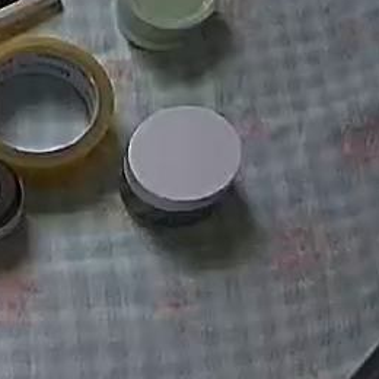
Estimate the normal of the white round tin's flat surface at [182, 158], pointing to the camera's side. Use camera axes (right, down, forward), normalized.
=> [0.19, -0.36, -0.91]
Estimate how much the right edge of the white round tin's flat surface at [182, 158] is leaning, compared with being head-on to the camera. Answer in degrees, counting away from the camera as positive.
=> 11
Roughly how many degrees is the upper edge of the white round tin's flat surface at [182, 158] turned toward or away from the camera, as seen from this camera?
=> Away by 24 degrees.
